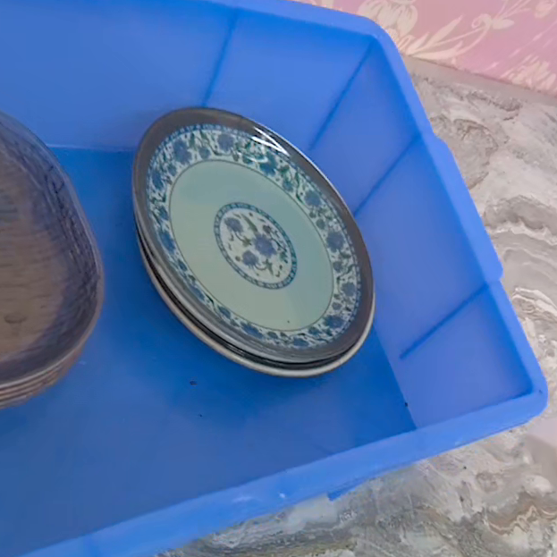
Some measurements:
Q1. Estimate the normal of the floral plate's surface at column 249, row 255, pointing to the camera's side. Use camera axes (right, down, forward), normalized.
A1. x=0.52, y=-0.55, z=-0.65

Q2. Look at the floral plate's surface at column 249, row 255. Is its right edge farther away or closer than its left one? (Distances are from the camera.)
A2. farther away

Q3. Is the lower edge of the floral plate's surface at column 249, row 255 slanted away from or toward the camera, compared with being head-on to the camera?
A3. toward the camera

